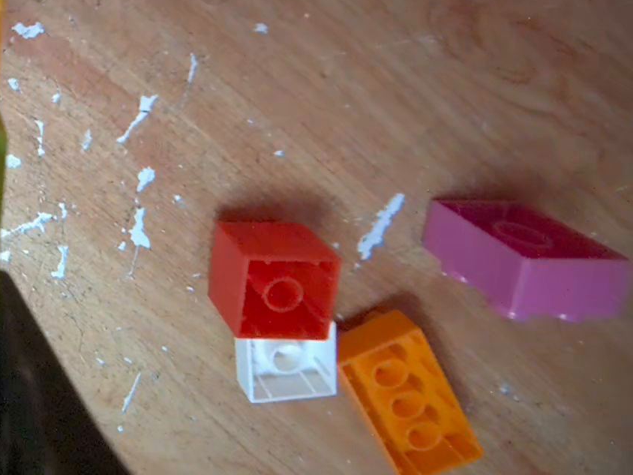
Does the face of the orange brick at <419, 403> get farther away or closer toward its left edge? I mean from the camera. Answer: Closer.
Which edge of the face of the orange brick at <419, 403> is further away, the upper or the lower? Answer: The lower edge.
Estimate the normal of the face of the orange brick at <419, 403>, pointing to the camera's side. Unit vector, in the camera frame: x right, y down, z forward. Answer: (0.43, 0.57, -0.70)
